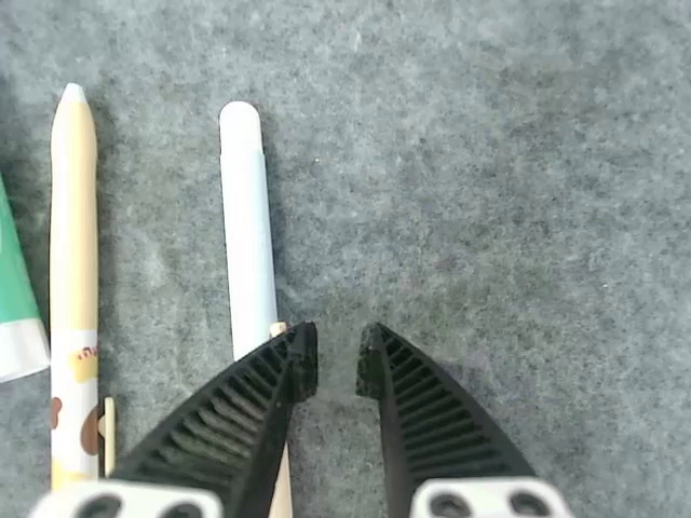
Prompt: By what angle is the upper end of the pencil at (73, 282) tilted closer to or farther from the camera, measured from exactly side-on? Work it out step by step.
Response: Ends: upper (76, 83); lower (72, 486)
Axis, lower to upper (right, down, forward): [-0.06, -0.99, 0.14]
Result: farther from the camera by 7 deg

